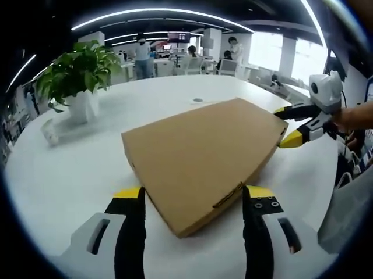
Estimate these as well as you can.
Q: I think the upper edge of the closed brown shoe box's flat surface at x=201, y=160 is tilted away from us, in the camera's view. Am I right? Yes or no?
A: yes
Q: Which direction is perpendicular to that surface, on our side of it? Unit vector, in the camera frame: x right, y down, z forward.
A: [0.03, -0.75, -0.66]
